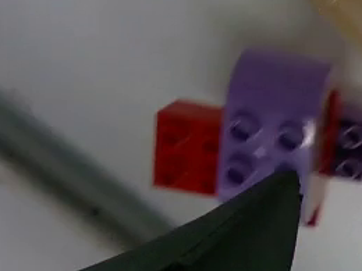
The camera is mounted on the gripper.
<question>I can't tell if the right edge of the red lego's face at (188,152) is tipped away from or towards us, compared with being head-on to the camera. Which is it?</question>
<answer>Towards</answer>
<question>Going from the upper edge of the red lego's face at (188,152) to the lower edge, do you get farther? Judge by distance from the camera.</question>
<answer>Yes</answer>
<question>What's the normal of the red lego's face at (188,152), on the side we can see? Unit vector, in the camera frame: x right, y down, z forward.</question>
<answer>(-0.49, 0.35, -0.80)</answer>
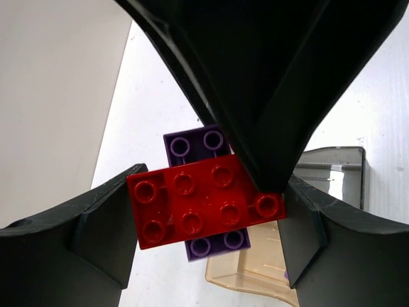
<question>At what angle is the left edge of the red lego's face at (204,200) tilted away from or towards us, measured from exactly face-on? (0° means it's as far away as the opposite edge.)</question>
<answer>0 degrees</answer>
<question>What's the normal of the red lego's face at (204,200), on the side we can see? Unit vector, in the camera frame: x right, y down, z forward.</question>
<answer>(0.00, 0.00, -1.00)</answer>
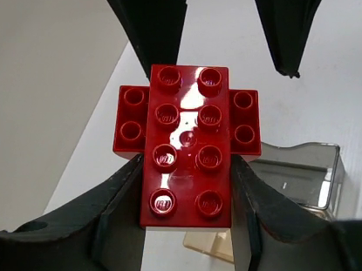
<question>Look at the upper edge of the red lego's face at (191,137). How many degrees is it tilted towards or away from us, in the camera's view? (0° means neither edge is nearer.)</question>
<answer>22 degrees away</answer>
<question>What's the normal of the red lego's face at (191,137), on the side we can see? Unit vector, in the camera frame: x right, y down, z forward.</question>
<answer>(-0.03, -0.38, -0.93)</answer>
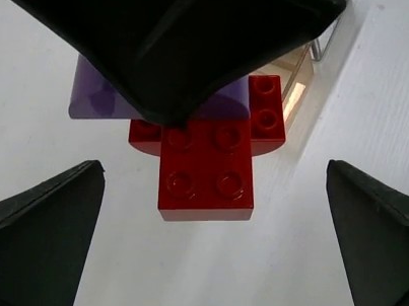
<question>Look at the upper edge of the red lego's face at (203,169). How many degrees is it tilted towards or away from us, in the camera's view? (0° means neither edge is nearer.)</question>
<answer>4 degrees away</answer>
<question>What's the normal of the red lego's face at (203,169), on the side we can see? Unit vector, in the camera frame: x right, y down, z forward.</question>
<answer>(-0.12, -0.11, -0.99)</answer>
